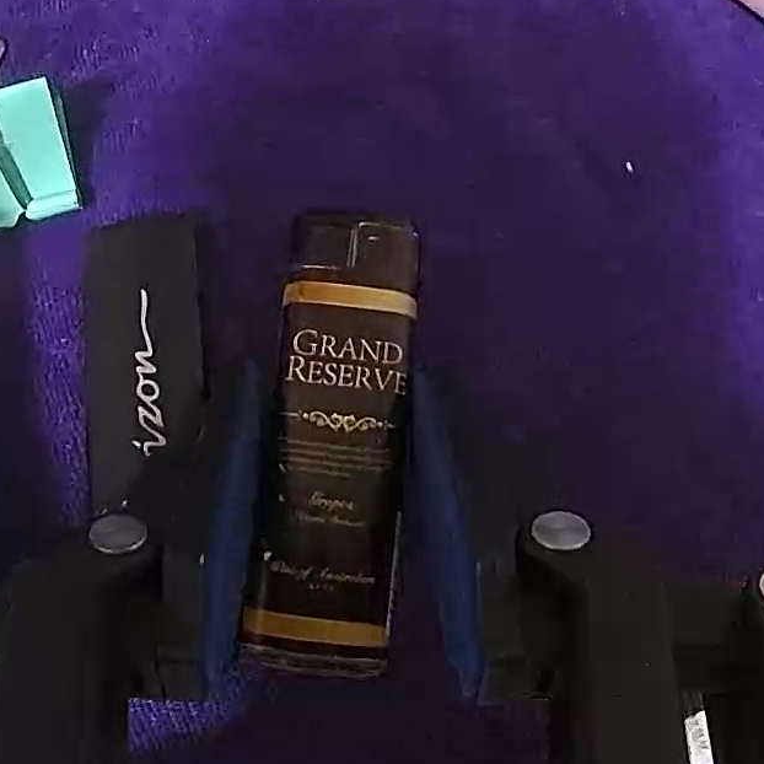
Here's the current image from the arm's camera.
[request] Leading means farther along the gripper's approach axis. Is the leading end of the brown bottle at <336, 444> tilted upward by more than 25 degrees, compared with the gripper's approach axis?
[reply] yep
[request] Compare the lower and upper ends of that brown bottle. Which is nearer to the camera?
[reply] lower
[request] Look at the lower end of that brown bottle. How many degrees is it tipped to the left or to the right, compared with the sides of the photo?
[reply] 6 degrees left
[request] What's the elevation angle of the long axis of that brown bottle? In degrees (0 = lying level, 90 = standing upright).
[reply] 1 degree
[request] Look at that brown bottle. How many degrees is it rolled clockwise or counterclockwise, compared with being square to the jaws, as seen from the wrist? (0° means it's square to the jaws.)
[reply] 8 degrees CW
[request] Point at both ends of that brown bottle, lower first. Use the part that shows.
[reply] <313, 672> and <358, 215>
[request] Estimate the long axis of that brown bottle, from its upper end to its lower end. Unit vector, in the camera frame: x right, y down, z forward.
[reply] (-0.07, 0.97, -0.25)
